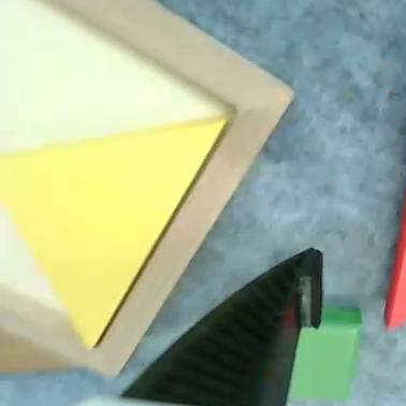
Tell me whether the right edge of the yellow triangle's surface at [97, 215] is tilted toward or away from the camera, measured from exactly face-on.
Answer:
Toward
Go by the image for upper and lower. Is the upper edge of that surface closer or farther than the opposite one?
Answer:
Closer
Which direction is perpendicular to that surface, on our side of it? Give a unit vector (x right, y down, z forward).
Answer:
(-0.28, 0.48, -0.83)
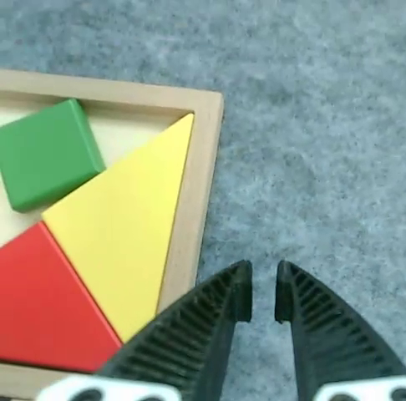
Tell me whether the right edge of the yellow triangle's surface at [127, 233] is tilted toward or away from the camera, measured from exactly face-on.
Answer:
Toward
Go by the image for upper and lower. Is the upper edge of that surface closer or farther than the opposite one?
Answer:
Farther
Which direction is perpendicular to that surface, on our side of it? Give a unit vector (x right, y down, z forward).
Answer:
(-0.16, -0.25, -0.96)
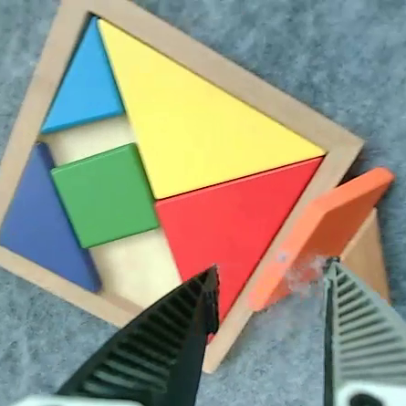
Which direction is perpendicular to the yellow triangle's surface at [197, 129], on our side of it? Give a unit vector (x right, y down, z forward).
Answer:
(-0.16, 0.27, -0.95)
